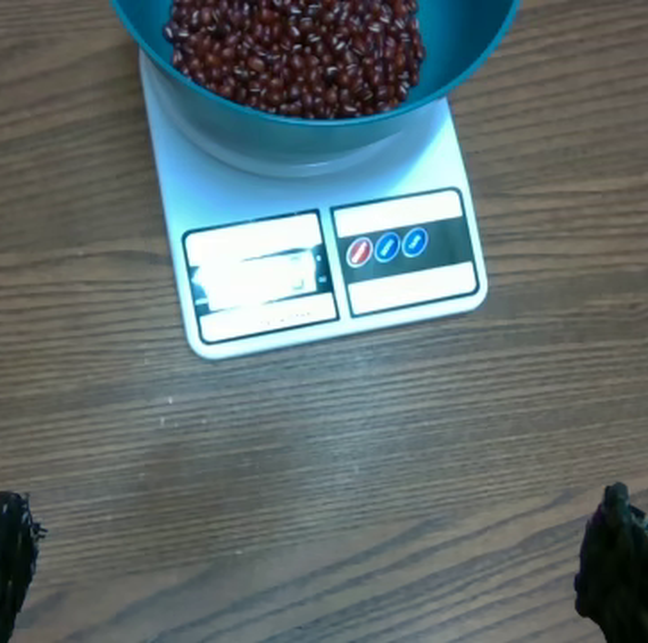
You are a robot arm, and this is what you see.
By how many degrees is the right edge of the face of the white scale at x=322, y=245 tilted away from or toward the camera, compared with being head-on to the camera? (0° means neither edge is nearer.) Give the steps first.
Normal (right, down, forward): [0.12, -0.05, -0.99]
Result: Away by 7 degrees.
